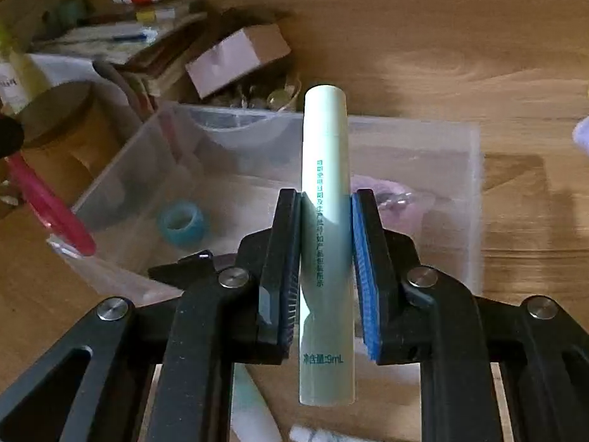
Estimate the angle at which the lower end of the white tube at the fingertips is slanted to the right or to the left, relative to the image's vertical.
To the right by 1°.
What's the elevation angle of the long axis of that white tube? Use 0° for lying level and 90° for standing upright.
21°.
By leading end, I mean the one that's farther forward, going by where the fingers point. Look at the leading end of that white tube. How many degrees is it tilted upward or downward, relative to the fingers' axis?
Upward by 41°.
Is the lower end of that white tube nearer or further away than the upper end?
Nearer.
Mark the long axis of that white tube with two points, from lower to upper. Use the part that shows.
[328, 406] and [325, 85]
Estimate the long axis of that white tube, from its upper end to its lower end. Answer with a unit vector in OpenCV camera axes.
[-0.02, 0.95, -0.30]
